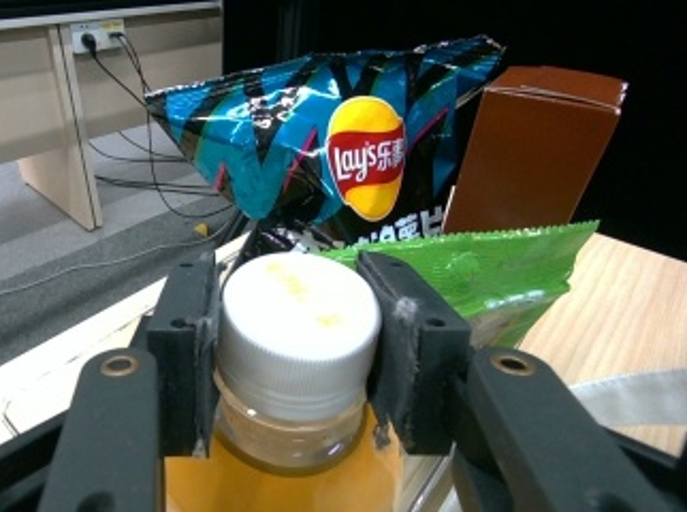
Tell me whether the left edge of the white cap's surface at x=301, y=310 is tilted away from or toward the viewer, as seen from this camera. Toward
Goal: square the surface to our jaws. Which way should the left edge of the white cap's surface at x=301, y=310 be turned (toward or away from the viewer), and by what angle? Turn it 4 degrees away from the viewer
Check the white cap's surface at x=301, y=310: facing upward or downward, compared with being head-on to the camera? Up
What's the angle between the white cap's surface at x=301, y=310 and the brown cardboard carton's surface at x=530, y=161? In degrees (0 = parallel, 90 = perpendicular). 87 degrees
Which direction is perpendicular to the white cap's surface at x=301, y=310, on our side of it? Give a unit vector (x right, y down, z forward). (0.18, -0.83, -0.53)
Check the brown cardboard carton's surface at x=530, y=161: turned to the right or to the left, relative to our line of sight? Left
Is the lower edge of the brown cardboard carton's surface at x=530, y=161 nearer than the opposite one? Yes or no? No
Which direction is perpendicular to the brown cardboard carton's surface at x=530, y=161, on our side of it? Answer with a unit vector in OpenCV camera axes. (-0.44, 0.46, -0.77)
